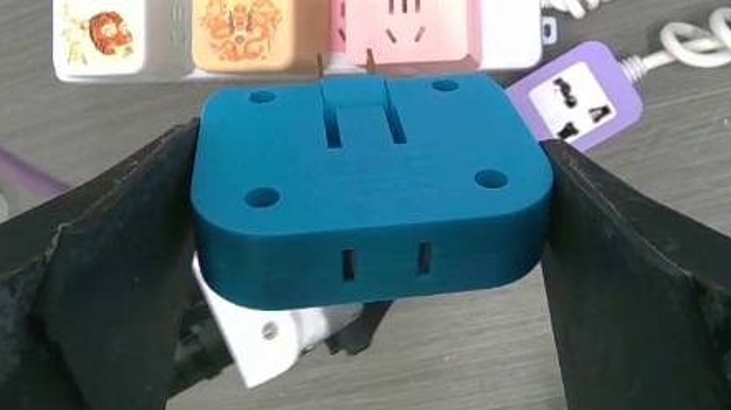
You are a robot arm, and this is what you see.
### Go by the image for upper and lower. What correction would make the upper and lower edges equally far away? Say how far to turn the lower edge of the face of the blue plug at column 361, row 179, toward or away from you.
turn it 52° away from me

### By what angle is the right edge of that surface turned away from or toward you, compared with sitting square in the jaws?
1° away from me

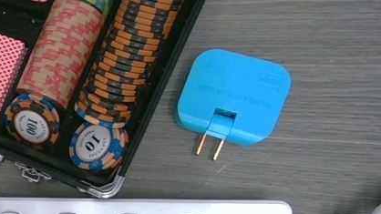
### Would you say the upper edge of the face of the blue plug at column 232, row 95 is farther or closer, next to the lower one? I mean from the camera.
farther

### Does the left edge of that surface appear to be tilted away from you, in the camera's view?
nope

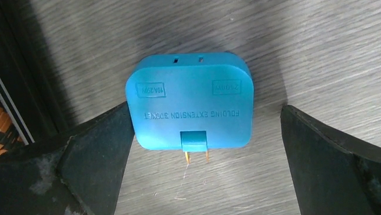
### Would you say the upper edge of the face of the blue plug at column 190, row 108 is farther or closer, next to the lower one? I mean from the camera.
closer

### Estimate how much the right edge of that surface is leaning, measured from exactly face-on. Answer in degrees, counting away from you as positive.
-6

